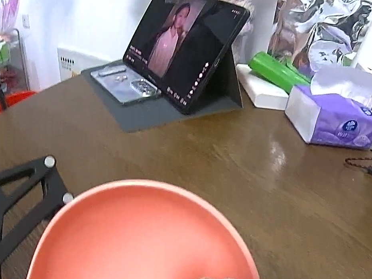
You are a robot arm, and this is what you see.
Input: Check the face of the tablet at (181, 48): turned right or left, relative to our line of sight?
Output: Left.
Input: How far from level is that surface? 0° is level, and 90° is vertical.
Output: 64 deg.
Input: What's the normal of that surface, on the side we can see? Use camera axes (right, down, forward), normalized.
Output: (-0.75, -0.15, -0.65)
